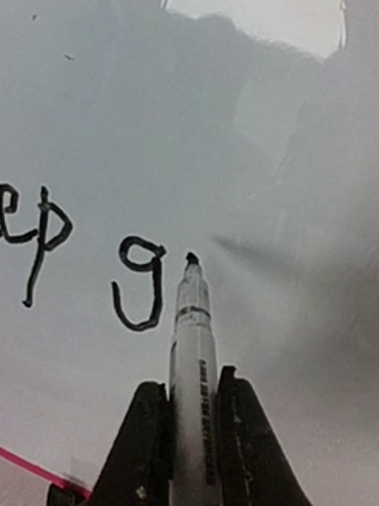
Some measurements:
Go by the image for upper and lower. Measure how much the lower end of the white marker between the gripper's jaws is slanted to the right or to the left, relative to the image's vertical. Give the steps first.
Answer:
Ends: lower <194, 505>; upper <194, 253>
Result: 0 degrees
